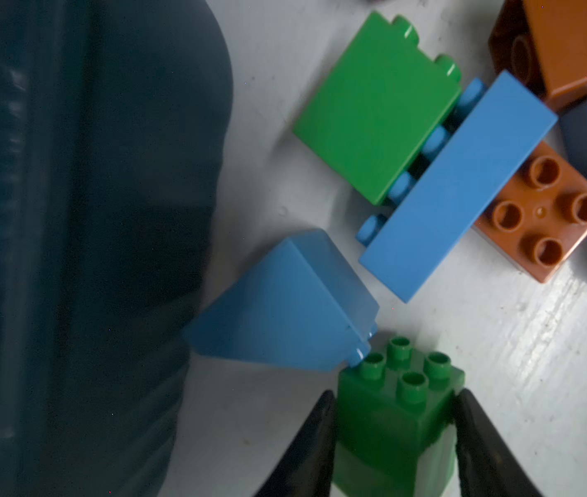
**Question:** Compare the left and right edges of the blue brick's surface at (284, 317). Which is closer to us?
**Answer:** Right

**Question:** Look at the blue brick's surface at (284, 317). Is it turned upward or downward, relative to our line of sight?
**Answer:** Down

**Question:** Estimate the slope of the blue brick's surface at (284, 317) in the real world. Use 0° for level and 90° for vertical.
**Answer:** 1°

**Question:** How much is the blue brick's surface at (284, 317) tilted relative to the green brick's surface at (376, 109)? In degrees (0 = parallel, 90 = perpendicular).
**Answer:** 1°

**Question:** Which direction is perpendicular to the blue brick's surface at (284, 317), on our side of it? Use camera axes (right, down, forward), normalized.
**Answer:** x=-0.41, y=0.15, z=-0.90

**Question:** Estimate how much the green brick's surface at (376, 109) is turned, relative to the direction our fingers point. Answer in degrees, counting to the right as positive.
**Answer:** -5

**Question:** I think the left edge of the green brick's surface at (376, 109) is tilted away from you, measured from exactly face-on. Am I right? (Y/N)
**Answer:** Y

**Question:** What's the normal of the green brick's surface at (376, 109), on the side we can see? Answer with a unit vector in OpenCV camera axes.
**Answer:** x=-0.41, y=0.14, z=-0.90

